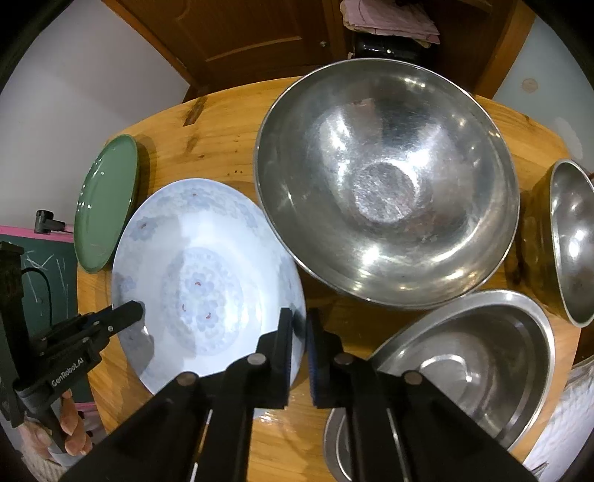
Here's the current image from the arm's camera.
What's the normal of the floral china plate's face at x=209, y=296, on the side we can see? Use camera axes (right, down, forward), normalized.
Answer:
[-0.23, -0.11, -0.97]
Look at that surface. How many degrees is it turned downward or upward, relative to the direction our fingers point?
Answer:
Up by 18 degrees
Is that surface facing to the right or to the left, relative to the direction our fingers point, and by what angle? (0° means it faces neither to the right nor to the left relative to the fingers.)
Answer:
Left by 14 degrees
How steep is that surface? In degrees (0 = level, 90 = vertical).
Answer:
2 degrees
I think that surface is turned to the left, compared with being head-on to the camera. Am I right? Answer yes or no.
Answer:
Yes
